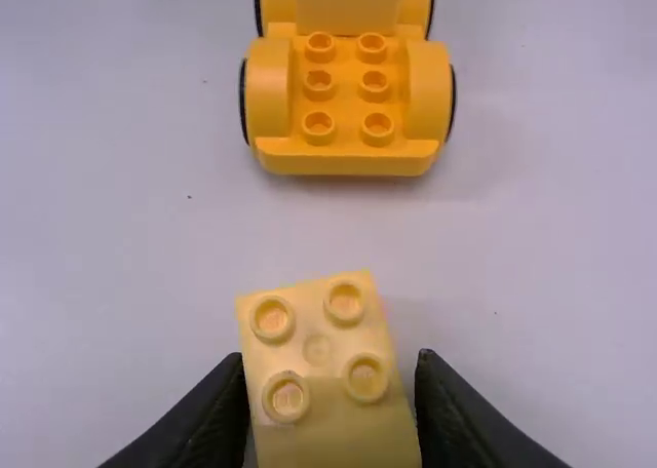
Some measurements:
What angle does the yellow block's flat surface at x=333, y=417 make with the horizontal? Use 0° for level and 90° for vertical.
11 degrees
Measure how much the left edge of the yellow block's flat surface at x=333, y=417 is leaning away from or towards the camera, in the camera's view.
3 degrees towards
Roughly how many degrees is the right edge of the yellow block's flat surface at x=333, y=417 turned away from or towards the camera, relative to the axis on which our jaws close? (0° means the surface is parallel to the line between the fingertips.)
3 degrees away
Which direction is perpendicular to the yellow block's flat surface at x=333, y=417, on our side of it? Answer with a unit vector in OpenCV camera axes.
x=0.04, y=-0.26, z=-0.97
